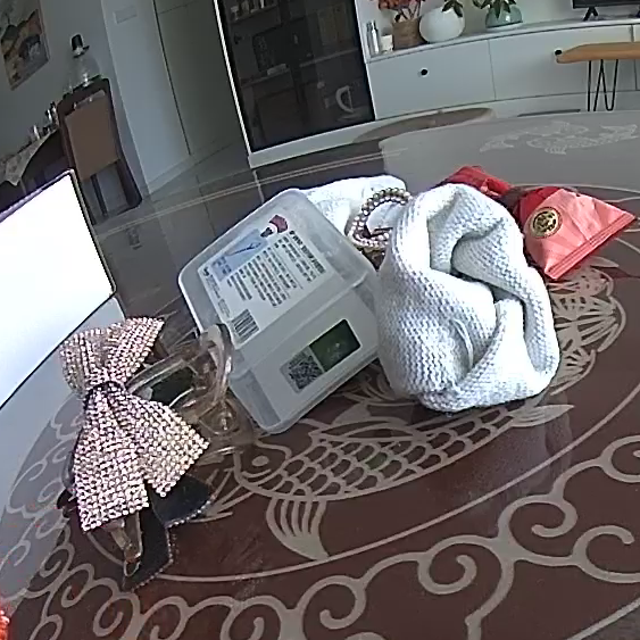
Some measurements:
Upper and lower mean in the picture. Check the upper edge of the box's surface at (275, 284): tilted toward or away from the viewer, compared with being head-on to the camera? Away from the viewer
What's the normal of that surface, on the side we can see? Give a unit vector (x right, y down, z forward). (-0.49, -0.61, -0.62)
